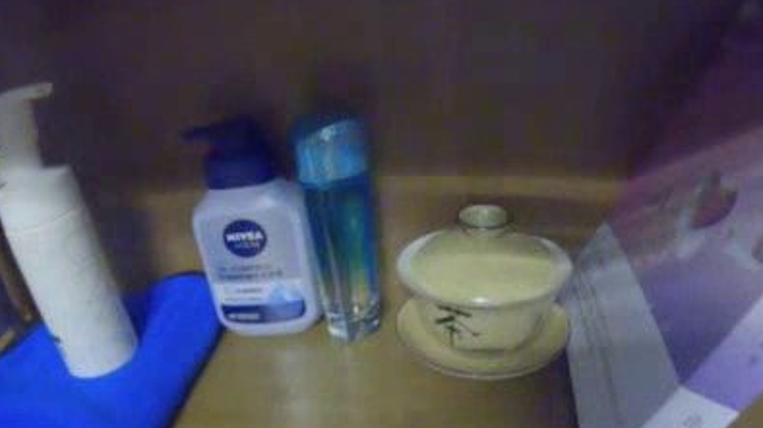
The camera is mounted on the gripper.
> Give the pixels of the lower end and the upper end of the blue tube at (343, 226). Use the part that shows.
(357, 339) and (330, 114)
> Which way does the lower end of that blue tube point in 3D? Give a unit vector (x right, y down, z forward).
[0.07, 0.93, 0.36]
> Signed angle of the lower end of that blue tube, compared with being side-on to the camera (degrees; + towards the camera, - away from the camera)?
-23
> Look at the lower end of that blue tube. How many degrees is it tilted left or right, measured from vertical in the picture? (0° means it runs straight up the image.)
7° right
